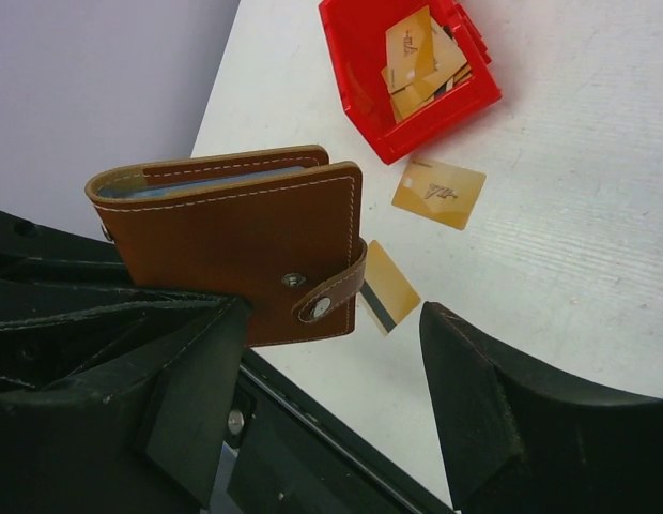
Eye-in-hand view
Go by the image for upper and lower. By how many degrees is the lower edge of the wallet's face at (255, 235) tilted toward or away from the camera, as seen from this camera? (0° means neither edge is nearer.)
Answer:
46° away from the camera
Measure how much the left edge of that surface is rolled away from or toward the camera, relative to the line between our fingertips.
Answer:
13° toward the camera
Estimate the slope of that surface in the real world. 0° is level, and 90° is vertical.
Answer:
77°
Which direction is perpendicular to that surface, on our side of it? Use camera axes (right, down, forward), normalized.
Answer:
(0.21, 0.75, -0.63)
